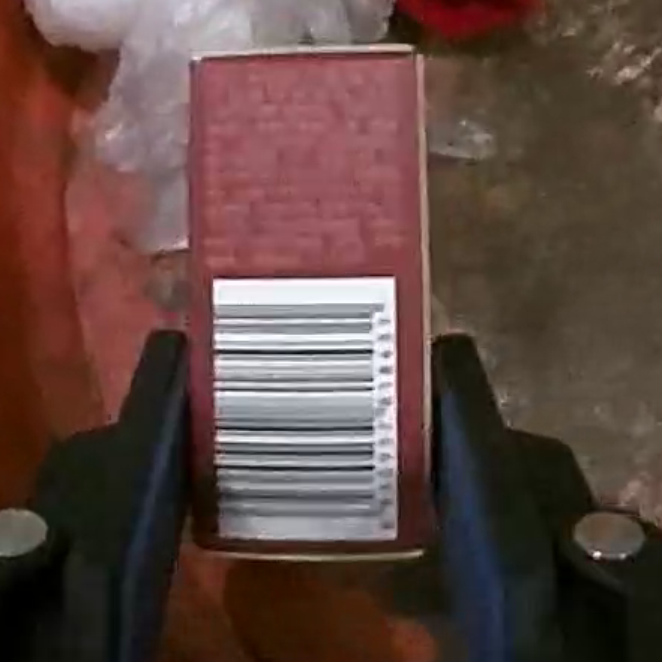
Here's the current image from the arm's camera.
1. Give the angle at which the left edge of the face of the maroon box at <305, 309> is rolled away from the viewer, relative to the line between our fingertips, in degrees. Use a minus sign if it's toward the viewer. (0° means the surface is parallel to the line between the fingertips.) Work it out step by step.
Normal (right, down, forward): x=-0.03, y=0.04, z=-1.00
Line between the fingertips: x=1.00, y=0.00, z=0.04
Result: 4
